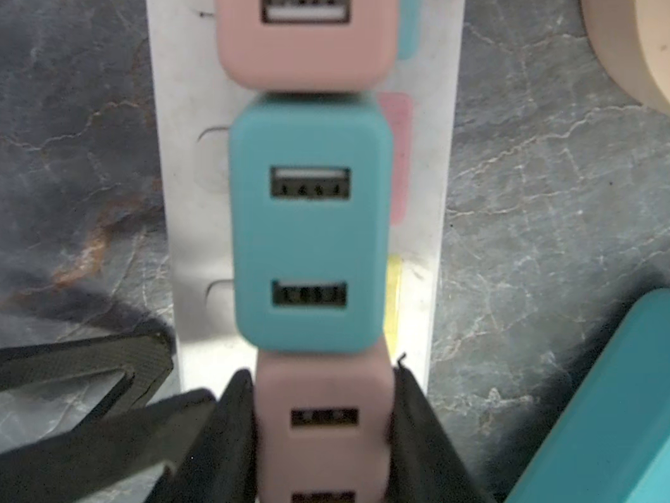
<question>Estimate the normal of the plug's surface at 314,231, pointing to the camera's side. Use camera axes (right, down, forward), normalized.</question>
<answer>(0.02, 0.45, -0.89)</answer>
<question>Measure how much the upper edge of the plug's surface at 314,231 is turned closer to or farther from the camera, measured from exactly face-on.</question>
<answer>24 degrees closer to the camera.</answer>
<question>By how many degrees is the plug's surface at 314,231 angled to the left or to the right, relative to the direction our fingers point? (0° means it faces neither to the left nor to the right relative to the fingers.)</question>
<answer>1 degree to the left.</answer>
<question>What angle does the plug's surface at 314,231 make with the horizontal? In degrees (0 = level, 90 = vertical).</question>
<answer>2 degrees.</answer>
